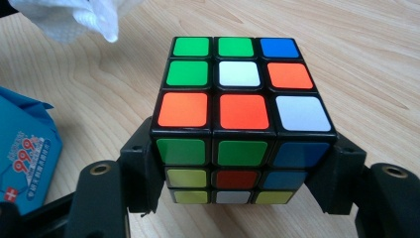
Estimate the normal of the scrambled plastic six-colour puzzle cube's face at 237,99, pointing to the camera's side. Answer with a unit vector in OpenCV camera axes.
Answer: x=0.02, y=-0.58, z=-0.81
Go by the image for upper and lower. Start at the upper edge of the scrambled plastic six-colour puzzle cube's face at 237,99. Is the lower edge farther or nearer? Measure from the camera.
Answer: nearer
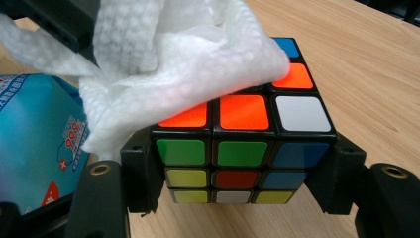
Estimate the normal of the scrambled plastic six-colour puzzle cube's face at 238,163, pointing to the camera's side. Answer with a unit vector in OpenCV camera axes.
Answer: x=-0.02, y=0.72, z=-0.70
